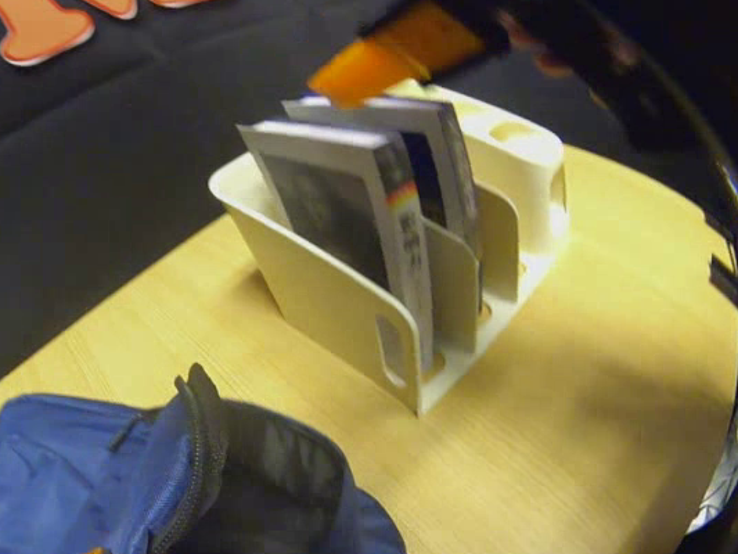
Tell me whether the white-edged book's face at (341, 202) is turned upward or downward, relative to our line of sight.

Down

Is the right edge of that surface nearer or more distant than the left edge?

Nearer

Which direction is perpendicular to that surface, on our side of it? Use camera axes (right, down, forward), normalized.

(-0.74, 0.48, -0.47)

